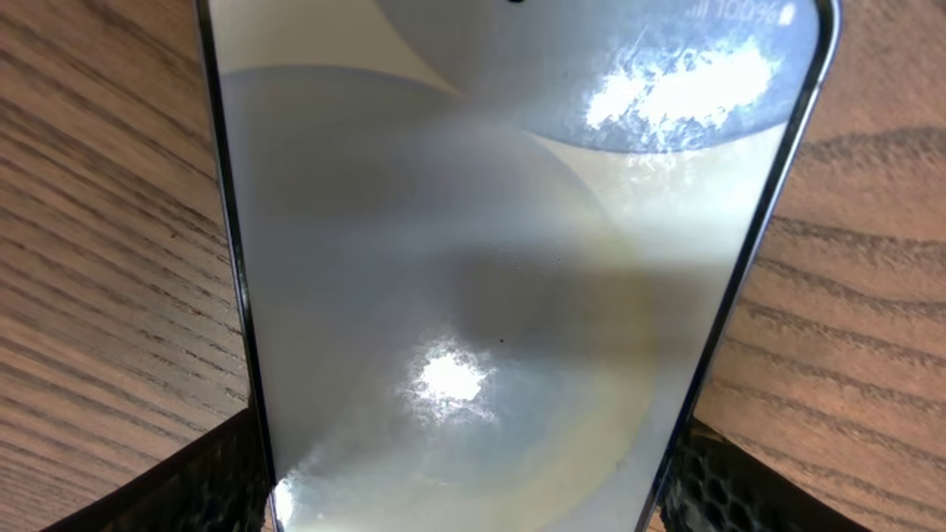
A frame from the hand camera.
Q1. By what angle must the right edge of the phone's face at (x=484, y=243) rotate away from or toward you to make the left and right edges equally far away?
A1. Turn it toward me by 1 degree

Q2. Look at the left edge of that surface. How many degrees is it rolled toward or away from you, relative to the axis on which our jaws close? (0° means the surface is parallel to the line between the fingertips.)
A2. 0 degrees

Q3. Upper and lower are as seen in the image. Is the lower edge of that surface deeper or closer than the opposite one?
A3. Deeper

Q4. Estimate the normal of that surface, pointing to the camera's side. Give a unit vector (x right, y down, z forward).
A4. x=-0.01, y=0.39, z=-0.92

